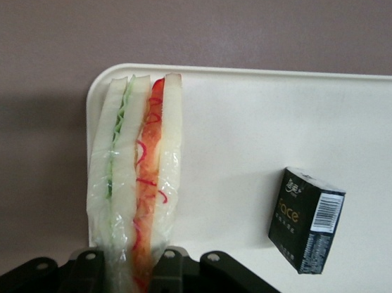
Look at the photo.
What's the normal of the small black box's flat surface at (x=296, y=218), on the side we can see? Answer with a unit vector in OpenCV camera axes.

[-0.93, -0.13, -0.33]

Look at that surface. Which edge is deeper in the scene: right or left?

Left

